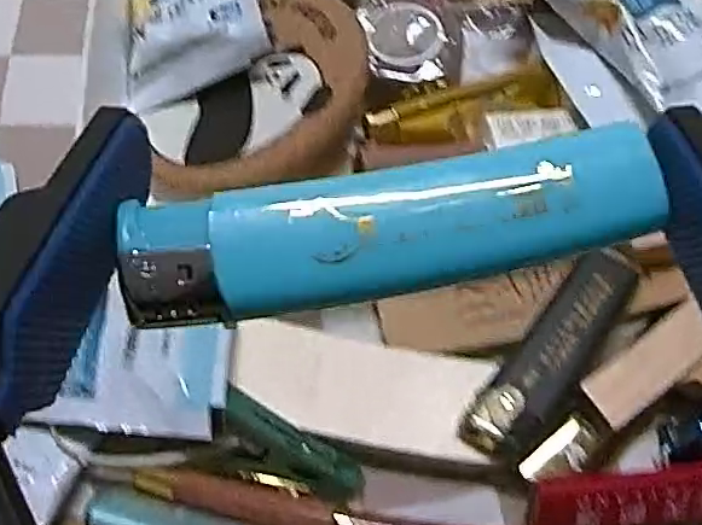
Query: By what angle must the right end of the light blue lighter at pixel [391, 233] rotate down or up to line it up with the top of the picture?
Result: turn it down by 11°
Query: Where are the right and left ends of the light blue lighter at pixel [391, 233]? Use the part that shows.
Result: [660, 166] and [118, 271]
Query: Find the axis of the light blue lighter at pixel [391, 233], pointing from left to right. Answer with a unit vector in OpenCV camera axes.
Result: (0.98, -0.19, 0.02)
